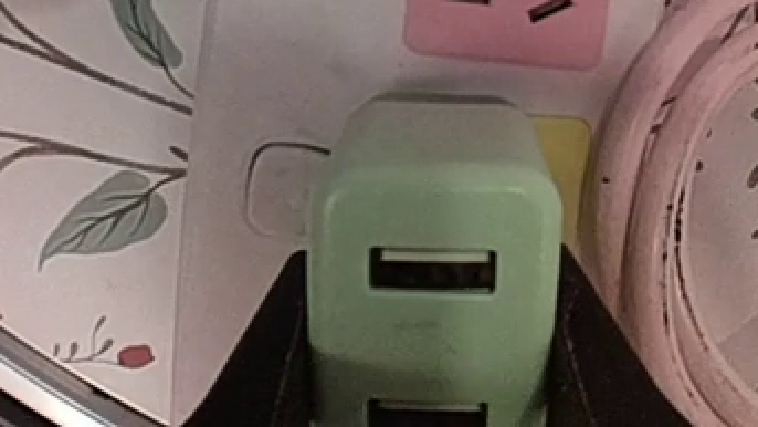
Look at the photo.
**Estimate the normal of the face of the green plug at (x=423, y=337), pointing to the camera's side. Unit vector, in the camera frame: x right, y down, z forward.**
x=-0.06, y=0.31, z=-0.95

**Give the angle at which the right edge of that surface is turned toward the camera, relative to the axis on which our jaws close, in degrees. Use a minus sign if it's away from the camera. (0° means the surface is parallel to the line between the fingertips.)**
0

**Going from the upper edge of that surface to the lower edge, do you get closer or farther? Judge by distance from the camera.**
Farther

